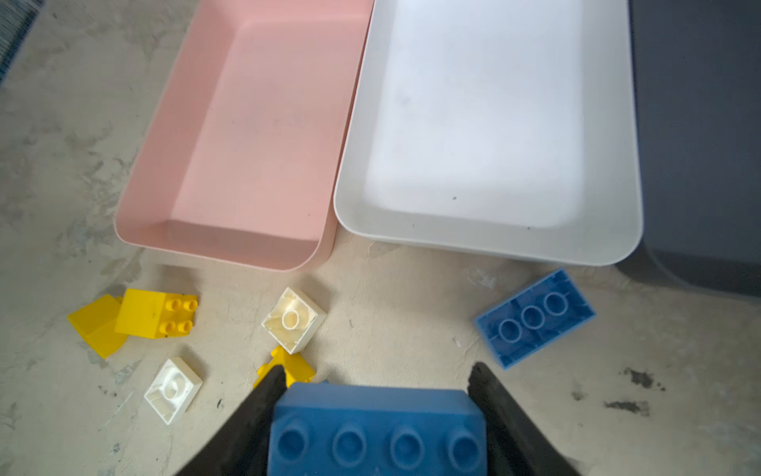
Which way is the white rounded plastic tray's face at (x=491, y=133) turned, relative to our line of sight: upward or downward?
up

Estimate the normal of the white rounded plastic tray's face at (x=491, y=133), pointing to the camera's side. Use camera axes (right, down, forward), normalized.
x=-0.15, y=-0.25, z=-0.95

